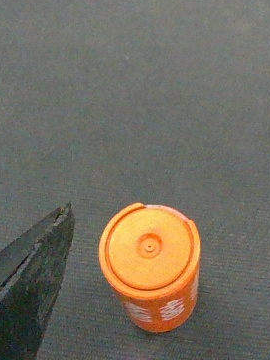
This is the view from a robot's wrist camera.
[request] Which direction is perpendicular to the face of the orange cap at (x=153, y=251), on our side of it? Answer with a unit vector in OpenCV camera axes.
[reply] [-0.10, -0.51, -0.85]
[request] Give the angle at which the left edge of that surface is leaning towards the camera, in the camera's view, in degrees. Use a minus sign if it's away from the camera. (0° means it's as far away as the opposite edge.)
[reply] -4
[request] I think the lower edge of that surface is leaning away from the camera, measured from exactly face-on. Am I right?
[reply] no
